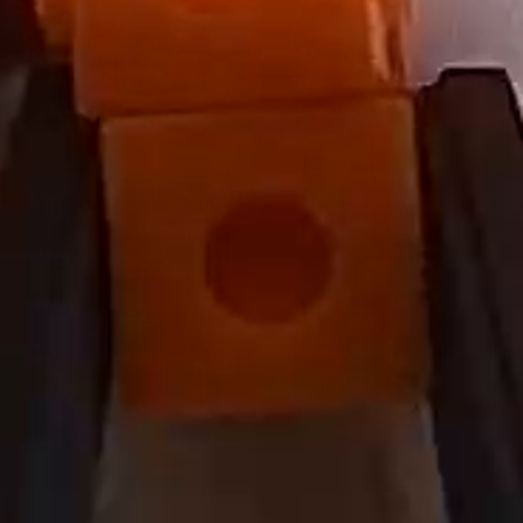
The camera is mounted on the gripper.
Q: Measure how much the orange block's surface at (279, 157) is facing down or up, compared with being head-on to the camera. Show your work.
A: Normal (right, down, forward): (0.02, 0.16, -0.99)
Result: Down by 6°.
